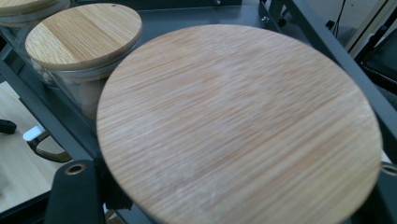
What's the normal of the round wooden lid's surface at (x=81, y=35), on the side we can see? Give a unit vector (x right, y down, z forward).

x=-0.02, y=-0.56, z=-0.83

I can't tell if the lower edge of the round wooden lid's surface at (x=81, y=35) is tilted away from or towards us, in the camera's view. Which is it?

towards us

